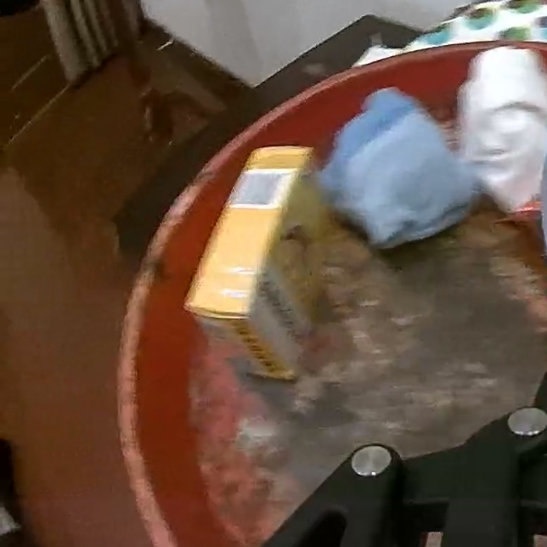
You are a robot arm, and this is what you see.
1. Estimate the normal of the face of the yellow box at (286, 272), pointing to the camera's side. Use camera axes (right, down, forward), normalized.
x=0.86, y=0.04, z=-0.50
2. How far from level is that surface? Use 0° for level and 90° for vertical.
88 degrees
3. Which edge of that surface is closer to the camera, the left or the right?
left
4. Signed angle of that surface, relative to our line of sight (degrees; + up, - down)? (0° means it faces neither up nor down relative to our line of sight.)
-4
